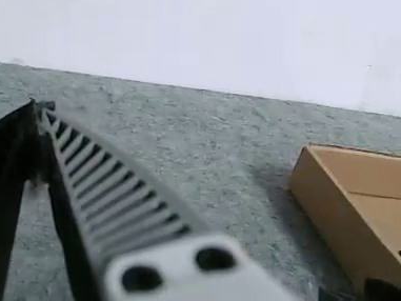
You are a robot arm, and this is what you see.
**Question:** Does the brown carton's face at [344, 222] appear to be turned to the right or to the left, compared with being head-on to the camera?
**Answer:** left

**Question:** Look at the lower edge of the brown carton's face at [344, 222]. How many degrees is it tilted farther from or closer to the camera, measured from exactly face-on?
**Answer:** 1 degree closer

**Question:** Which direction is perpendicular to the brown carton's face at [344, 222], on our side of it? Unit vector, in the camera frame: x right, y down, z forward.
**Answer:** x=-0.92, y=-0.07, z=-0.37

